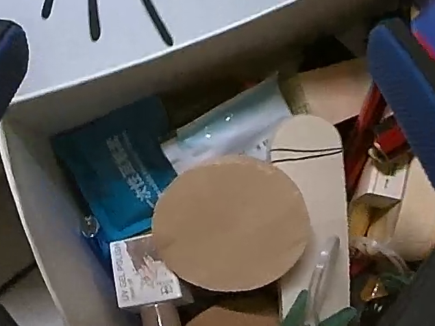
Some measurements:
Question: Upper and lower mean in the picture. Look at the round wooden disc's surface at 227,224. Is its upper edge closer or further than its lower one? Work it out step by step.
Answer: Normal (right, down, forward): x=-0.10, y=0.18, z=-0.98
Result: Closer

